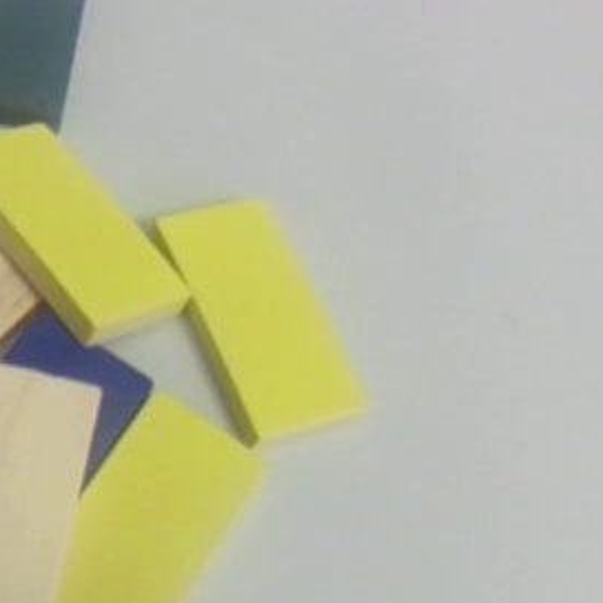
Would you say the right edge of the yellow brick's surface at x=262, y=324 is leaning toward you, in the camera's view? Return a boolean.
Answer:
False
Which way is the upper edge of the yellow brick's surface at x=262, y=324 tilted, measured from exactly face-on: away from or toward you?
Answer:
Away from me
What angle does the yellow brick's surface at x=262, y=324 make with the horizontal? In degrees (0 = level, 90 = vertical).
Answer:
1 deg
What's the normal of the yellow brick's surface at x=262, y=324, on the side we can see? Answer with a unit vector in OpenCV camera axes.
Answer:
x=0.30, y=-0.48, z=-0.83
